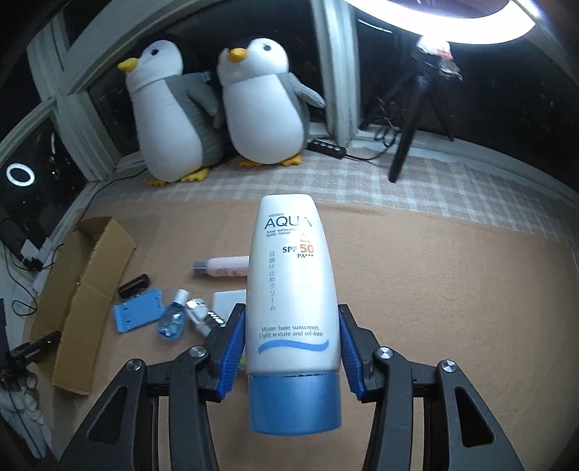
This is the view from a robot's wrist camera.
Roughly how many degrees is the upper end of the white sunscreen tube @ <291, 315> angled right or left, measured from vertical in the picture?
1° left
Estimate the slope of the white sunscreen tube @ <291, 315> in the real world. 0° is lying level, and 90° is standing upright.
4°
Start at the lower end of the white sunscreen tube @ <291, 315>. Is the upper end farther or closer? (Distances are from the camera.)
farther
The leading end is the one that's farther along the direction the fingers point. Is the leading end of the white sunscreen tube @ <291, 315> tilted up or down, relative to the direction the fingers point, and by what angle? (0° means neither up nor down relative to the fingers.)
44° up
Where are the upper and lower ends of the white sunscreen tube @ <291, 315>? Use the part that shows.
<289, 194> and <294, 435>
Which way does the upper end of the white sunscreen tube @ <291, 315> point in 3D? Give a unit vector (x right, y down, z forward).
(-0.01, -0.82, 0.58)
